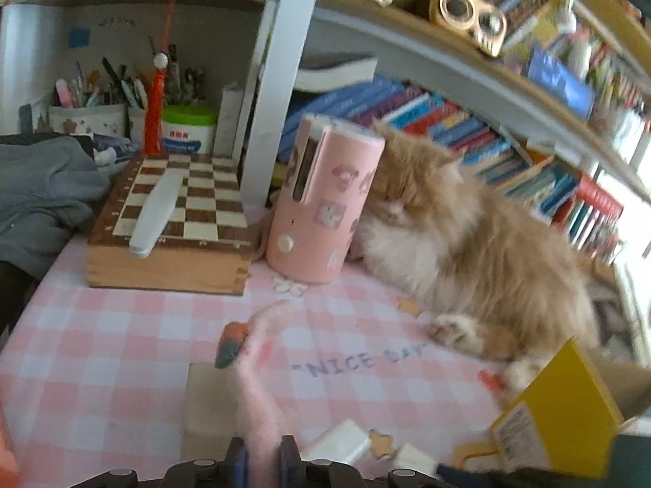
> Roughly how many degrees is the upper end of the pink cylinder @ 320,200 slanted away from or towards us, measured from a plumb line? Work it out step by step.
Ends: upper 342,120; lower 298,281
Axis, lower to upper (right, down, forward): (0.26, -0.86, -0.44)
Up: (0.30, -0.85, -0.44)
Result: 0 degrees.
